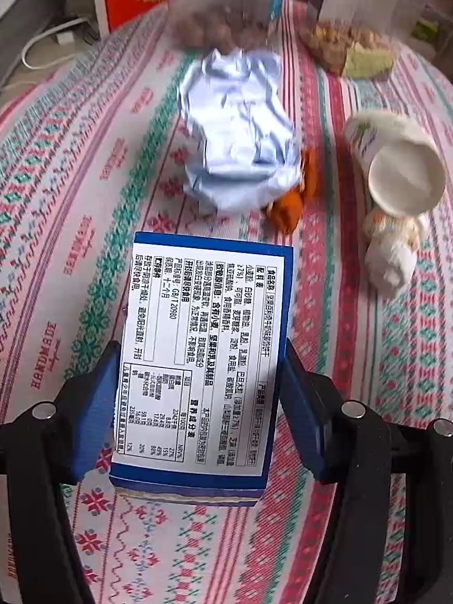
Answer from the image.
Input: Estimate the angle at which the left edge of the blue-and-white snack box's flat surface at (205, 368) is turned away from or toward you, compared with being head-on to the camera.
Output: toward by 3 degrees
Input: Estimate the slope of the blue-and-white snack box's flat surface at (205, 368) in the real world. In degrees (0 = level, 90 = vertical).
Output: 10 degrees
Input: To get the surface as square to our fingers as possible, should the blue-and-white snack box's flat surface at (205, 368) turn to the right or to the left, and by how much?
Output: turn it left by 1 degree
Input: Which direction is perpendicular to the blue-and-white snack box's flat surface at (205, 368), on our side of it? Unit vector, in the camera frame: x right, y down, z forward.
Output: [0.11, -0.11, -0.99]
